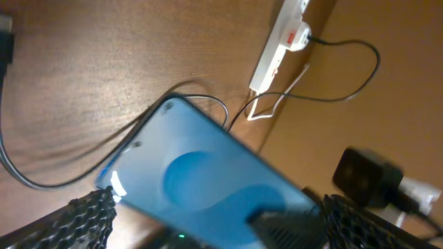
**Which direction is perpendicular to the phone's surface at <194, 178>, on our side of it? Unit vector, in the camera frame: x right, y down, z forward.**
(0.22, 0.35, -0.91)

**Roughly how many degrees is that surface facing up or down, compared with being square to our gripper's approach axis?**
5° up

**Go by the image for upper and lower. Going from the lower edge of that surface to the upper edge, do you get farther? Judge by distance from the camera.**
no

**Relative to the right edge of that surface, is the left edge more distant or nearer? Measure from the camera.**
nearer

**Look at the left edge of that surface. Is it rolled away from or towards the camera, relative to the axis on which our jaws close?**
towards the camera

